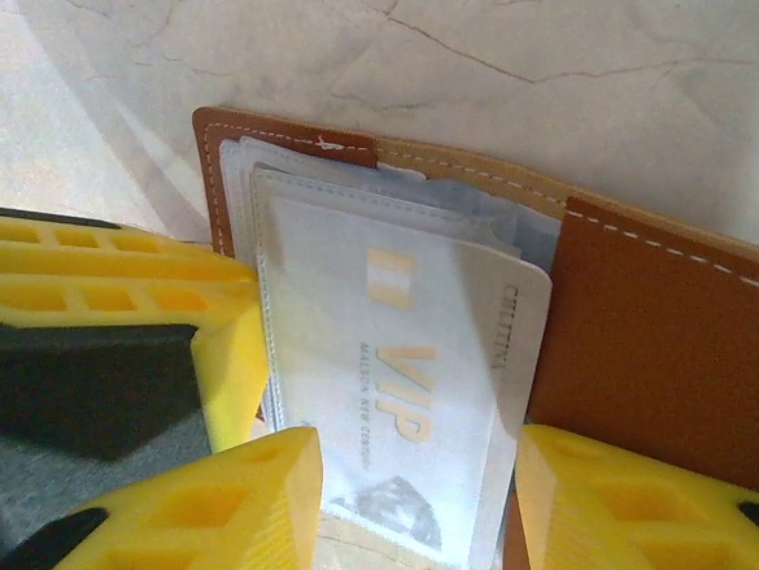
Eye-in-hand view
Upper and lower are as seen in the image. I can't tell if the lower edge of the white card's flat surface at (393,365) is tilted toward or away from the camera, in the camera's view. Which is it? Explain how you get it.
Normal (right, down, forward): x=-0.57, y=0.41, z=-0.71
Result: Away

